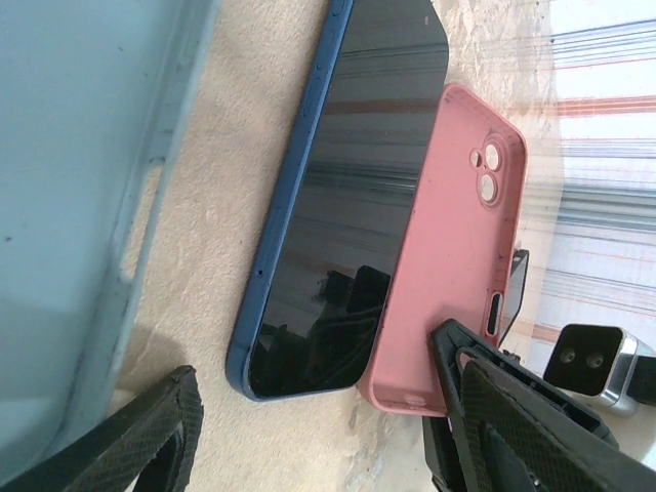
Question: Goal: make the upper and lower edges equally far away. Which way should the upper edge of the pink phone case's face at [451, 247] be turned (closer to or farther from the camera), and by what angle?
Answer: turn it farther from the camera by 5°

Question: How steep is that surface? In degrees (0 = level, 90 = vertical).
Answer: 19°

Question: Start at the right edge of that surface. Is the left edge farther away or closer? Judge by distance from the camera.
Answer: closer

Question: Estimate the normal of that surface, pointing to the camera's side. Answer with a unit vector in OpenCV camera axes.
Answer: [0.61, 0.05, -0.79]

